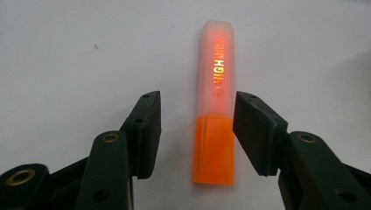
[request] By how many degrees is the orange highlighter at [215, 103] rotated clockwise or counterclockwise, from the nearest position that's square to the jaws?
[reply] Clockwise by 5 degrees
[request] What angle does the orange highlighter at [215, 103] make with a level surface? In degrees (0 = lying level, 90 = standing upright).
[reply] 3 degrees
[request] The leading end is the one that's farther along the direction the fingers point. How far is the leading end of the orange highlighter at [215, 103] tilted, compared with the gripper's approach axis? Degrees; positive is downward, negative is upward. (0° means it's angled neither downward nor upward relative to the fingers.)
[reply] -54
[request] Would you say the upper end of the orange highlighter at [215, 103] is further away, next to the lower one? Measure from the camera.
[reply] Yes
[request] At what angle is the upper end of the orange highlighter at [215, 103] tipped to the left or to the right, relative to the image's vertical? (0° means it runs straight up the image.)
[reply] To the right by 1 degree
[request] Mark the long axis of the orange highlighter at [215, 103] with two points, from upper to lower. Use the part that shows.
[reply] [217, 21] and [214, 184]
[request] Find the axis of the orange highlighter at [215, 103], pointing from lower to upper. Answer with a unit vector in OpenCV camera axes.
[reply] x=0.07, y=-0.95, z=0.31
